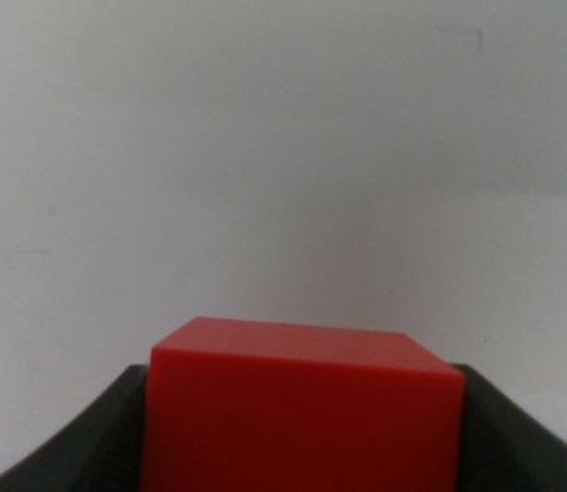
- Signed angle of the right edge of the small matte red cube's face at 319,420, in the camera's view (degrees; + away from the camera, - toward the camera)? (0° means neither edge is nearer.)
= 7
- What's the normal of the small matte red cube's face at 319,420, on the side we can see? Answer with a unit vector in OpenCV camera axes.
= [0.07, -0.12, -0.99]
